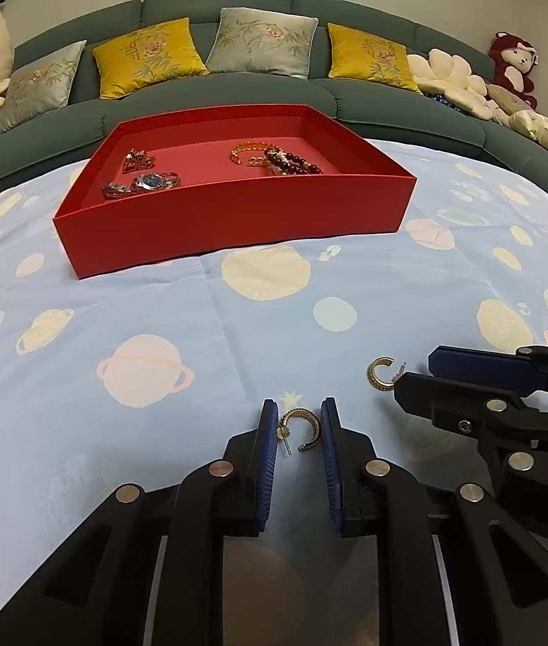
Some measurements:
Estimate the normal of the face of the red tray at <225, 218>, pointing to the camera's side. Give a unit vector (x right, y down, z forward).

x=0.26, y=0.77, z=-0.58

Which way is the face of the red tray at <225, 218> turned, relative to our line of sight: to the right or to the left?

To the right.

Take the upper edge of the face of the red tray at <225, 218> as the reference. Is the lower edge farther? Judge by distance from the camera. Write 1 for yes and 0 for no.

1

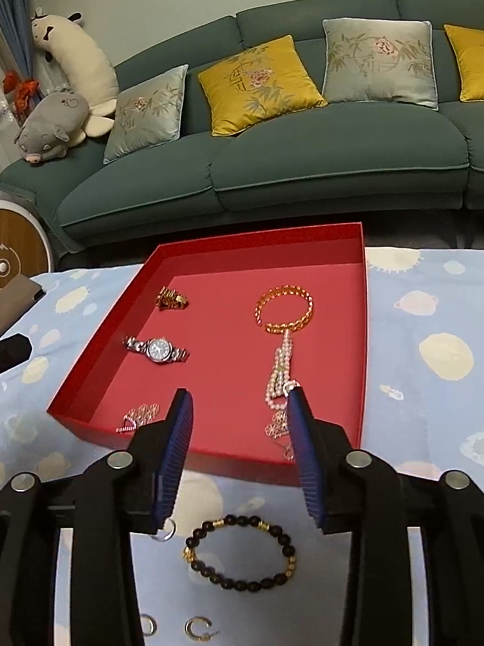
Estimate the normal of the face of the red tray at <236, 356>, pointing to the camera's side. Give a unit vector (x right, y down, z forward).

x=-0.28, y=-0.69, z=-0.67

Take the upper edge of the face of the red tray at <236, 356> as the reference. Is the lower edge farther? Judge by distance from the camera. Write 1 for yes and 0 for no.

0

